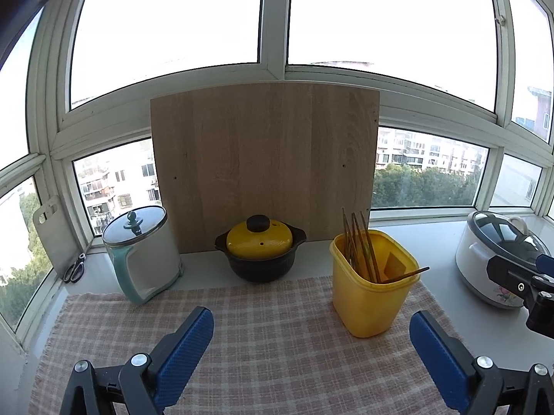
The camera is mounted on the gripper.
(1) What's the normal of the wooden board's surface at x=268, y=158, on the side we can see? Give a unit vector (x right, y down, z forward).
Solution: x=0.10, y=0.35, z=-0.93
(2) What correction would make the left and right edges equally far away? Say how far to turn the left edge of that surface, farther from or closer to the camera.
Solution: Turn it 4 degrees farther from the camera
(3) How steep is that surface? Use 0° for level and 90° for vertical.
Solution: 86 degrees
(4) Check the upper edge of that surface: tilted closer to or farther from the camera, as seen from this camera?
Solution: Closer
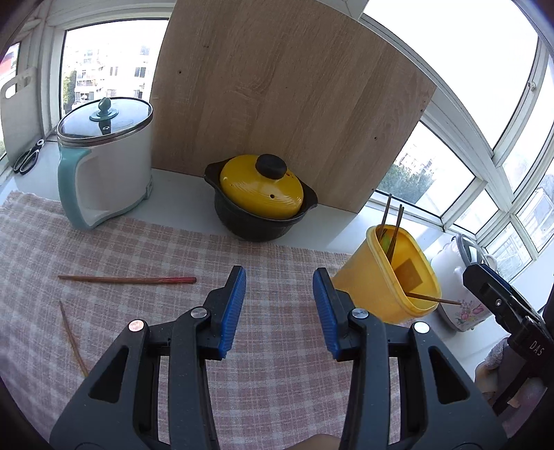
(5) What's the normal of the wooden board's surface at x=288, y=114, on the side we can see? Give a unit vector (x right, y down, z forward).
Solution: x=0.13, y=0.70, z=-0.70
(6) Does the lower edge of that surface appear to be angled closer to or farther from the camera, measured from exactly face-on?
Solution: Farther
